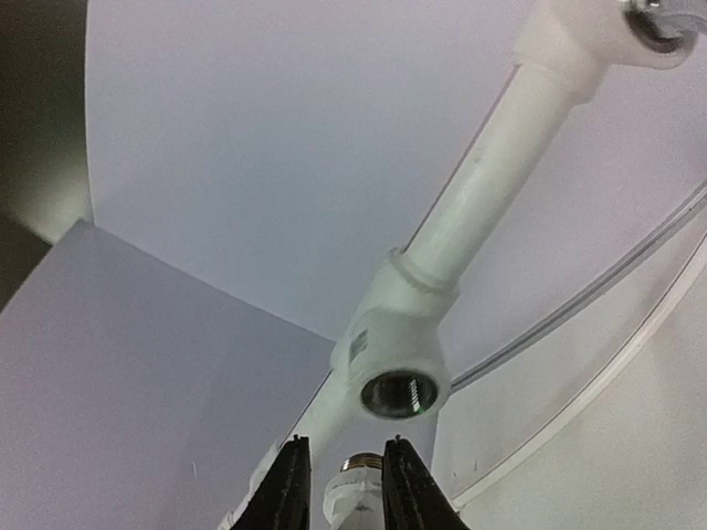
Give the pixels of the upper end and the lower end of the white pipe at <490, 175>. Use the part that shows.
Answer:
<553, 74> and <424, 272>
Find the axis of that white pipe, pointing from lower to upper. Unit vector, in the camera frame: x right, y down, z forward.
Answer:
x=0.42, y=-0.74, z=-0.53
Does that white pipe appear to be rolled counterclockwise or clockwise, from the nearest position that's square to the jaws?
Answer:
clockwise
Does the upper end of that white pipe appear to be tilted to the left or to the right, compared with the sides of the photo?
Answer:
to the right
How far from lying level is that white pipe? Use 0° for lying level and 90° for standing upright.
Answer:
0°
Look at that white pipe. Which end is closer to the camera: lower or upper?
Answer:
the upper end
